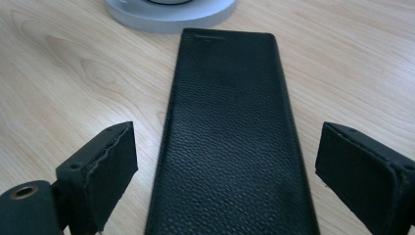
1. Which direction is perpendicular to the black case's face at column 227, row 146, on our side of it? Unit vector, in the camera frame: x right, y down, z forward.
(0.02, -0.57, -0.82)
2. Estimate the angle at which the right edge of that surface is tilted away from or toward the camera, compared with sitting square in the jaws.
away from the camera by 1°
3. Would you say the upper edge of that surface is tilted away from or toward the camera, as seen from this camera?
away from the camera
